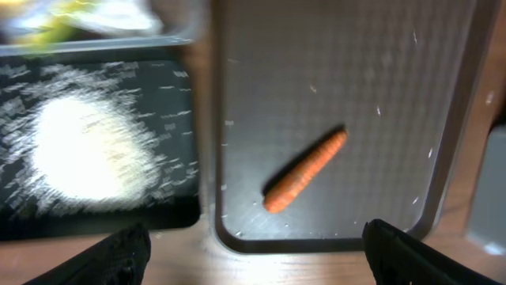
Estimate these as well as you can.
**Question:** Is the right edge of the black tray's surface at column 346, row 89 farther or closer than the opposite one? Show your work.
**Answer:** Normal (right, down, forward): [0.09, 0.28, -0.96]
Result: Farther

